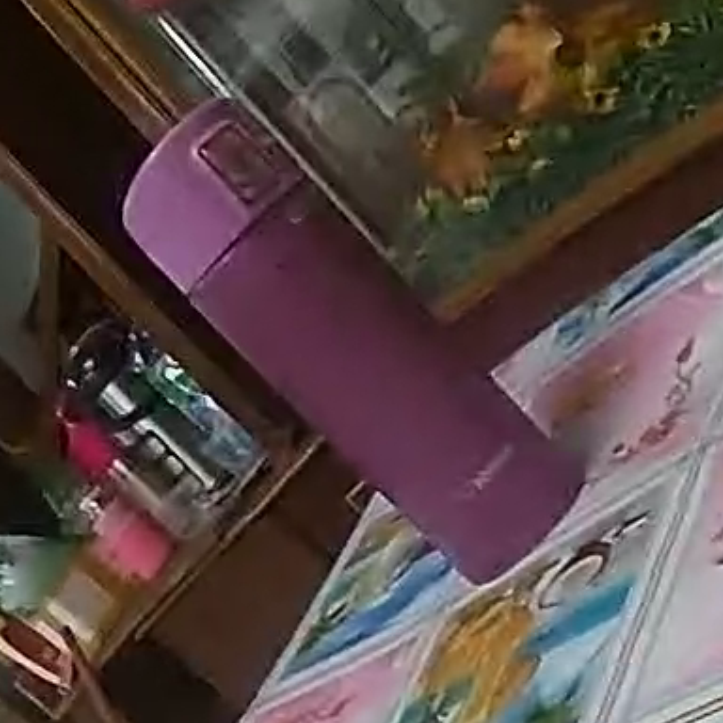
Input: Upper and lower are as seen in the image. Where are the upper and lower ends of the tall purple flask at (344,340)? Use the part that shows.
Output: (163,138) and (535,545)
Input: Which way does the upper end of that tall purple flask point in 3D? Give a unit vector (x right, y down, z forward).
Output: (-0.68, -0.72, -0.12)
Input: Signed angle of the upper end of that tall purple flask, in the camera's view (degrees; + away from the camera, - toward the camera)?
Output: -6
